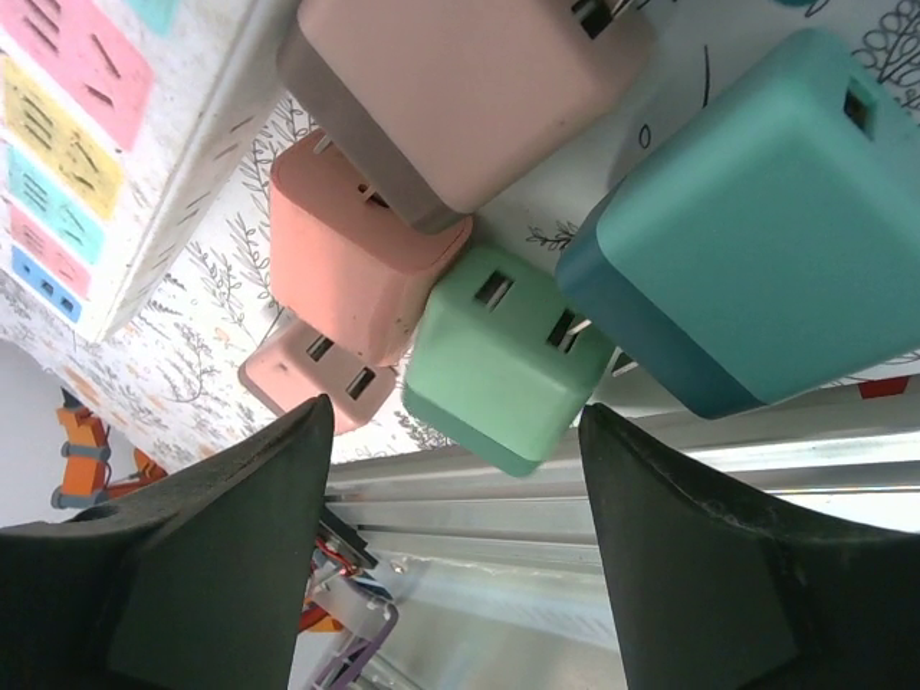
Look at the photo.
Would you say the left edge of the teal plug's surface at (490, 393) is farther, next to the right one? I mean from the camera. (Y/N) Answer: Y
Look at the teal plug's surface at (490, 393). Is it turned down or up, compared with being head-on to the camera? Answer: Down.
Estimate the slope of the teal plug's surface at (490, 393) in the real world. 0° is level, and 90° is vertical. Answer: 13°.
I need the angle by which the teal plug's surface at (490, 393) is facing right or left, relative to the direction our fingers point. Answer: Left by 26°.
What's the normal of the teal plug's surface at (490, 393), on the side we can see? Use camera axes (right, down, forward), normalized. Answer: x=-0.43, y=0.54, z=-0.73
